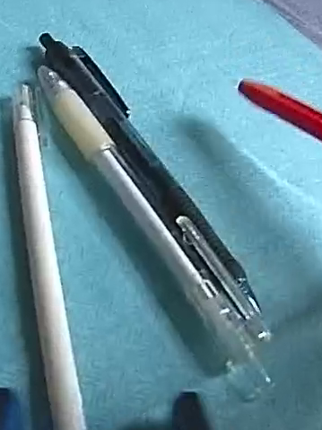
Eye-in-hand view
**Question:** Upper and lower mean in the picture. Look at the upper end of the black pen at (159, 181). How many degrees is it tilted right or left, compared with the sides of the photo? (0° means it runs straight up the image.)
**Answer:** Left by 36 deg.

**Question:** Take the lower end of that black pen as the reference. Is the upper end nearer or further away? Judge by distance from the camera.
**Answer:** Further away.

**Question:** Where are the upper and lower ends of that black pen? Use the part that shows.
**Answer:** (47, 30) and (266, 336)

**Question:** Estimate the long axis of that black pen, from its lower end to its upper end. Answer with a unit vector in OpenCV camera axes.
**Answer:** (-0.49, -0.72, 0.50)

